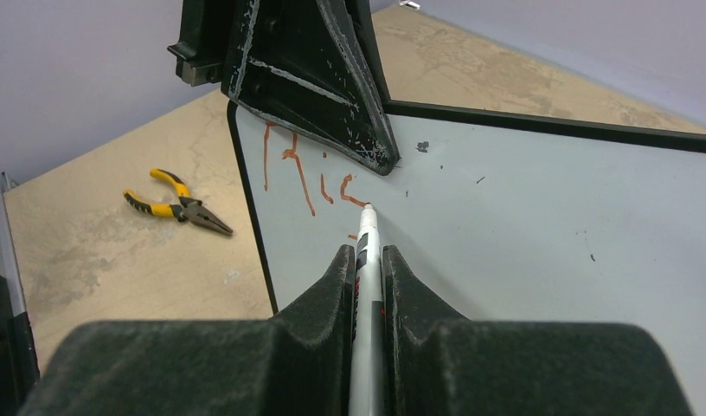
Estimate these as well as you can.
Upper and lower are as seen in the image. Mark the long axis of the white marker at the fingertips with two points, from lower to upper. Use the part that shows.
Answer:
(367, 415) and (368, 204)
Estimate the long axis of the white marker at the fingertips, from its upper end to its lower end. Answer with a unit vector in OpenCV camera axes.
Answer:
(-0.04, 0.37, -0.93)
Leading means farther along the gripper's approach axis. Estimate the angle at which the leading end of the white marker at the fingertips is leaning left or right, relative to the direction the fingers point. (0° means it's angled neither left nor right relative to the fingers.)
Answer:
0°
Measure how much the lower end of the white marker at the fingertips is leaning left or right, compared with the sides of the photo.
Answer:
0°
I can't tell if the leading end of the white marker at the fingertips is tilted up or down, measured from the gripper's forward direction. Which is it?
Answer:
down
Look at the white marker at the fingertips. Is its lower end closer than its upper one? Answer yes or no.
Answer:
yes
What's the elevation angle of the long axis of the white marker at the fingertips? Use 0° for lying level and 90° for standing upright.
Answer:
29°
